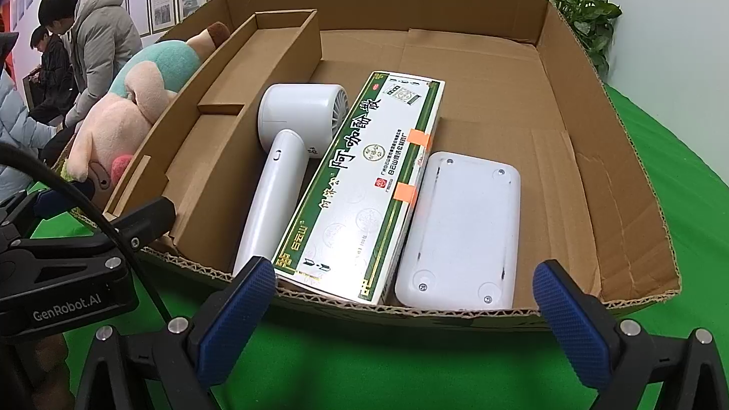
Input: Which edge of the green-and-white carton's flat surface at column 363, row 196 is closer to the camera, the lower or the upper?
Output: Lower.
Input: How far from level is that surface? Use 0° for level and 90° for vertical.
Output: 20 deg.
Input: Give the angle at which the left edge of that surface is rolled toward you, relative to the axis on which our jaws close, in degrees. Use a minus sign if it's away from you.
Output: 0
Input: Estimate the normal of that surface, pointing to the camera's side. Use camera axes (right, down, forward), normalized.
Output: (-0.09, -0.51, -0.86)
